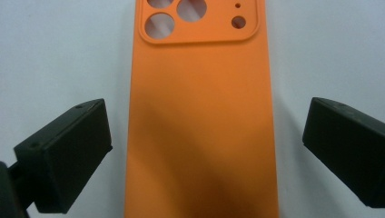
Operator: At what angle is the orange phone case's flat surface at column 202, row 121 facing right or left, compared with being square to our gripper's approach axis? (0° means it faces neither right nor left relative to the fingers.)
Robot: left by 6 degrees
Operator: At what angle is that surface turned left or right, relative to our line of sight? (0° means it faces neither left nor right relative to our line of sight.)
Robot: left by 2 degrees
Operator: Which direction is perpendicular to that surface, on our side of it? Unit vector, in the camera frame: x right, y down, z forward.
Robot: [-0.08, -0.16, -0.98]
